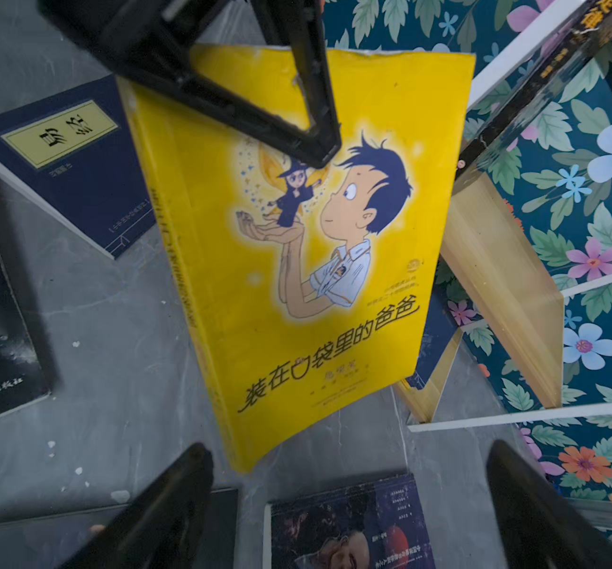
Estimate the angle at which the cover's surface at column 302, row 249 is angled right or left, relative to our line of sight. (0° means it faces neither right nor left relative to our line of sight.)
right by 28 degrees
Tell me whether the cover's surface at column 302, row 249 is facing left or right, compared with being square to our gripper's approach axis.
right
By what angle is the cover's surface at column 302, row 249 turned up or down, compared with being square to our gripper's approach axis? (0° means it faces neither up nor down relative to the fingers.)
down by 7 degrees
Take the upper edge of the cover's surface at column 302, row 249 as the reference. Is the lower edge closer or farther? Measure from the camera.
farther
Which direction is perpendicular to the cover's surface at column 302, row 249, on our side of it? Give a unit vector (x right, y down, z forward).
[0.43, 0.49, -0.76]
